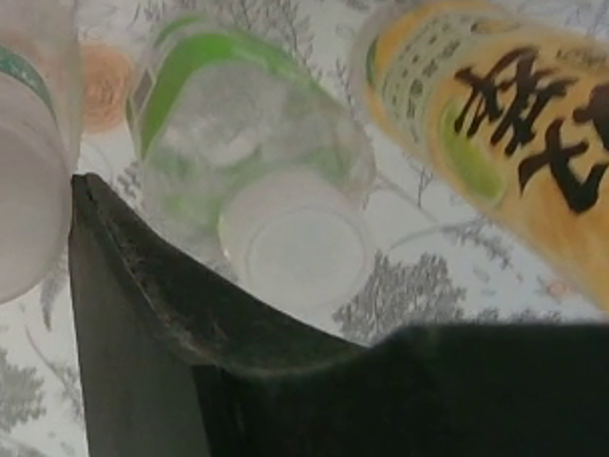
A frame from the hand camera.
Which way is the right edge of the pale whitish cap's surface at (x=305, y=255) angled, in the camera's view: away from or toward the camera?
away from the camera
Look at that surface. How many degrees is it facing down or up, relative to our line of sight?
down by 29 degrees
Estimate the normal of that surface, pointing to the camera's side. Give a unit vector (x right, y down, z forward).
(0.22, 0.44, -0.87)
